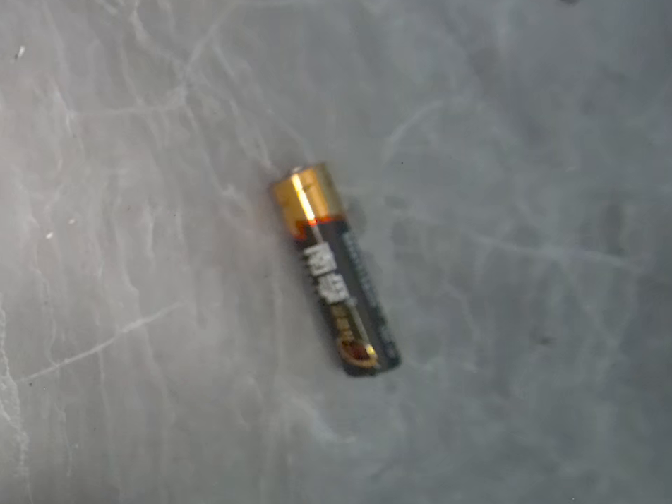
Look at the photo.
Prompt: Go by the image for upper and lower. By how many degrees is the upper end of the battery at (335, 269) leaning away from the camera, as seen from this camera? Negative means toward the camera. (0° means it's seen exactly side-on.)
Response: -7

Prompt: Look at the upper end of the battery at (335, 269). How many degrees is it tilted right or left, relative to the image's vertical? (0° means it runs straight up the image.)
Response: 22 deg left

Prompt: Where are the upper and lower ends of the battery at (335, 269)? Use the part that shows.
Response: (295, 169) and (377, 374)

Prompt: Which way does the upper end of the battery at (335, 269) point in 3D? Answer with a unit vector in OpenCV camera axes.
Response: x=-0.36, y=-0.93, z=-0.09

